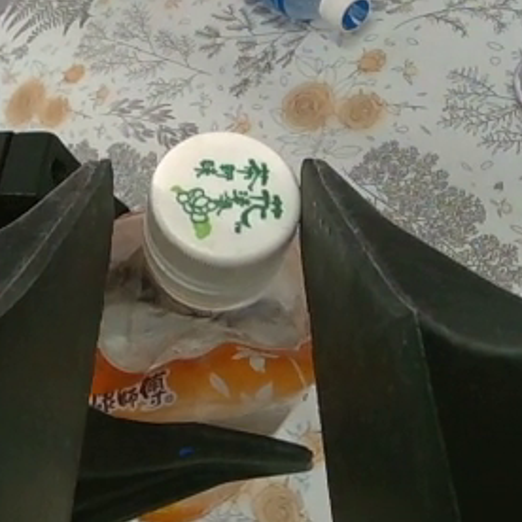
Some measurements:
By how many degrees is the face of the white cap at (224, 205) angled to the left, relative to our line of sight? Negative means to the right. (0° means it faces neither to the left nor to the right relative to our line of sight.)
-5
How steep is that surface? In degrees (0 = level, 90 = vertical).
31 degrees
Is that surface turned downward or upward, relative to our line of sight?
up
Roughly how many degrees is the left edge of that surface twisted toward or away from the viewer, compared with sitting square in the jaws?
4 degrees toward
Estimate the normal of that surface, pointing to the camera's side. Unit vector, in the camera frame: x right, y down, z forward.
(0.12, -0.39, -0.91)
